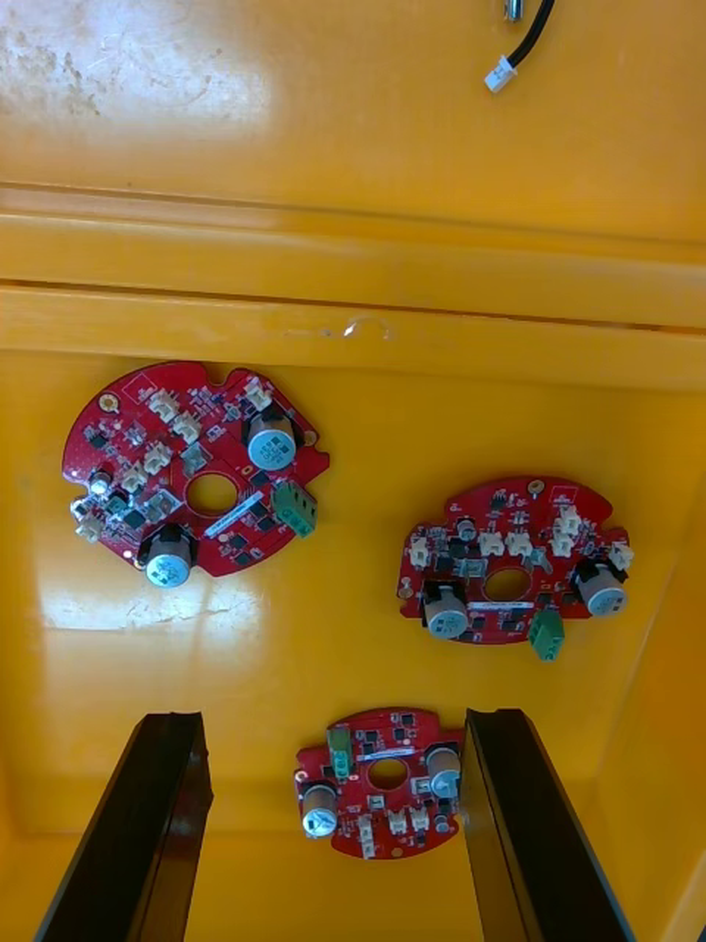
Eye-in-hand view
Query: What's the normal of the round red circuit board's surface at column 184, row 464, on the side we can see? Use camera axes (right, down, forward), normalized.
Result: (0.17, 0.51, -0.84)
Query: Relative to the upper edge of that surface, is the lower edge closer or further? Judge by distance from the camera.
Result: Further.
